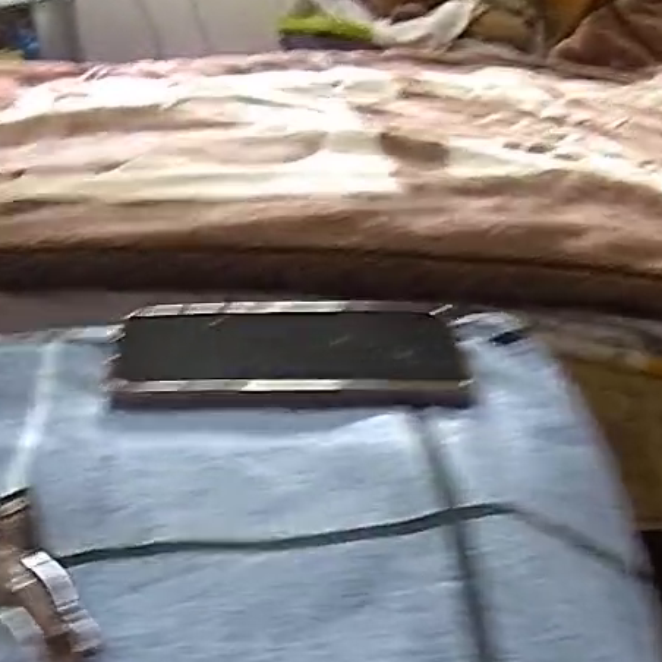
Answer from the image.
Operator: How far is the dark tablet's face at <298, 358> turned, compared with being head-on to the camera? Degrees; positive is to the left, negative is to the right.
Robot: 2
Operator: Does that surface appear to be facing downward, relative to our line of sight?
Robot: nope
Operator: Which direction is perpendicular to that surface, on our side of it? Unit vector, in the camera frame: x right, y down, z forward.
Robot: x=0.01, y=-0.89, z=-0.46
